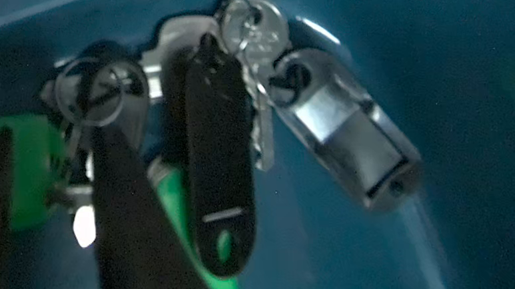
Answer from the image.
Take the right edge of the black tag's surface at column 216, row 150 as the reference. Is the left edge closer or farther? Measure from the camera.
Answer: closer
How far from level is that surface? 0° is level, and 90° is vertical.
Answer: 5 degrees
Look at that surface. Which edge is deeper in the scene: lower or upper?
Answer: lower
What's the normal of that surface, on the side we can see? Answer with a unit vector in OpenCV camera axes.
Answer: x=0.65, y=0.11, z=-0.75
